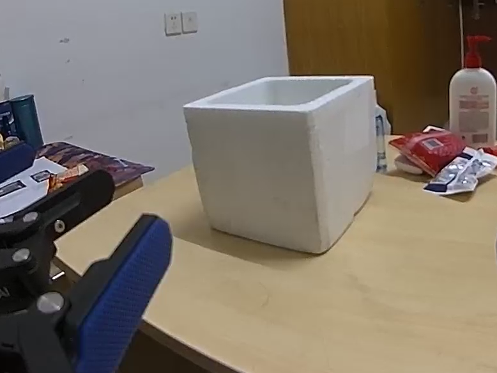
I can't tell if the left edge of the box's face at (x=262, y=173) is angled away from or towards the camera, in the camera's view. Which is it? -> Away
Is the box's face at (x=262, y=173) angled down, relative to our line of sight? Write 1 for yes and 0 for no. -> 1
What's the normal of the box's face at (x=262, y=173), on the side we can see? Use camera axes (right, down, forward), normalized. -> [-0.57, 0.41, -0.71]
